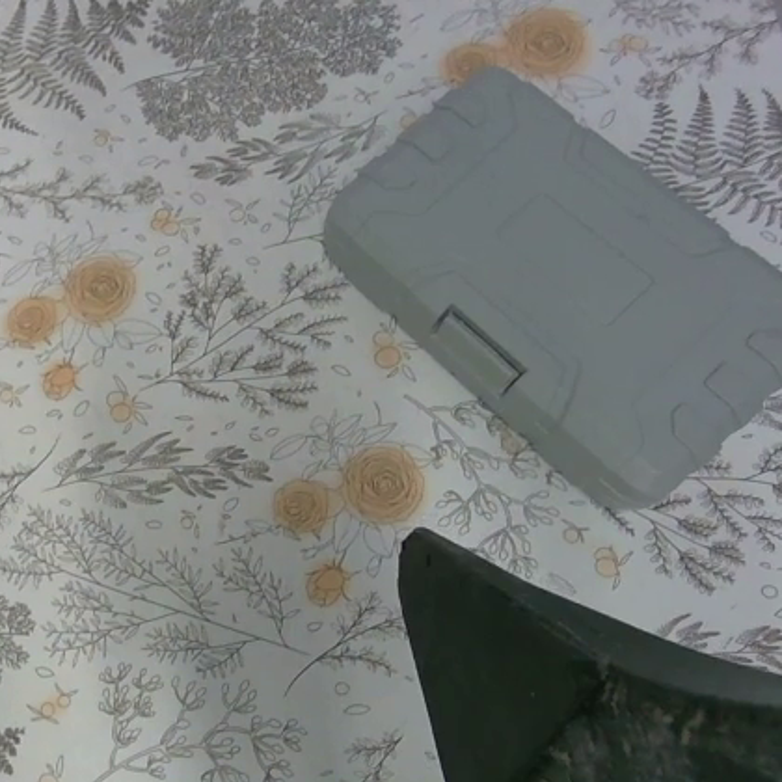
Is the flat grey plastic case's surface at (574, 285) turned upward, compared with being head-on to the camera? Yes.
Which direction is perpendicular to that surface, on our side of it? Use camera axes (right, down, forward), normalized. x=0.13, y=-0.29, z=-0.95
